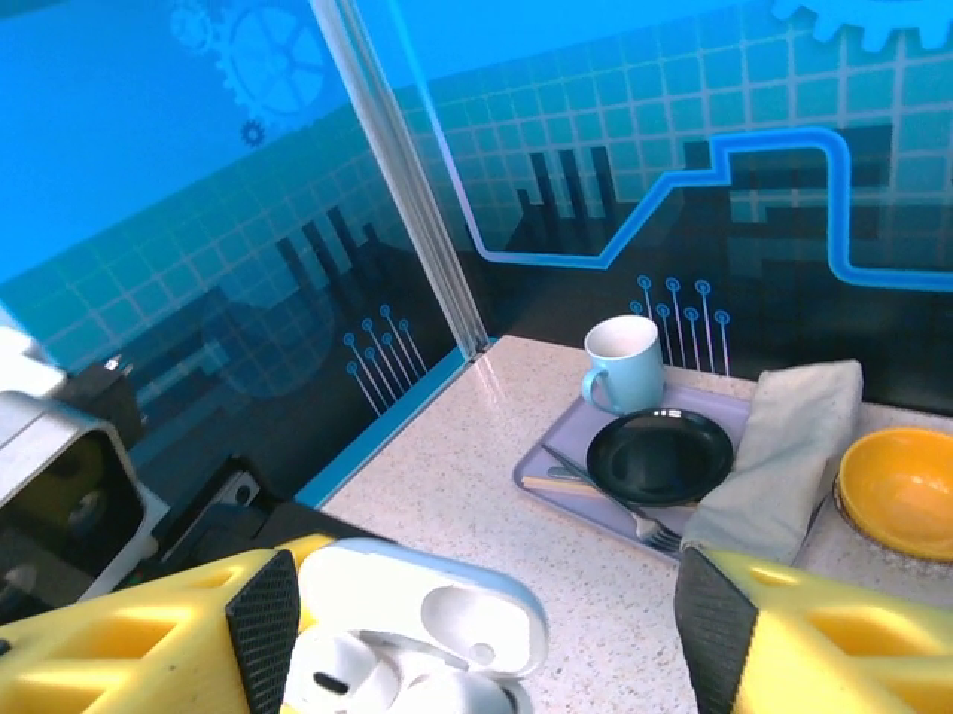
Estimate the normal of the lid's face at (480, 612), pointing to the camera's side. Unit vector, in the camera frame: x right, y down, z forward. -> (-0.31, 0.13, -0.94)
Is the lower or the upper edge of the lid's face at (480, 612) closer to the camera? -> The upper edge
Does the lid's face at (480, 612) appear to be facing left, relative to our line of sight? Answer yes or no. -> Yes
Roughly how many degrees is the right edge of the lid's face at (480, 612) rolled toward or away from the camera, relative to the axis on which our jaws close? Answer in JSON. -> {"direction": "toward", "degrees": 17}
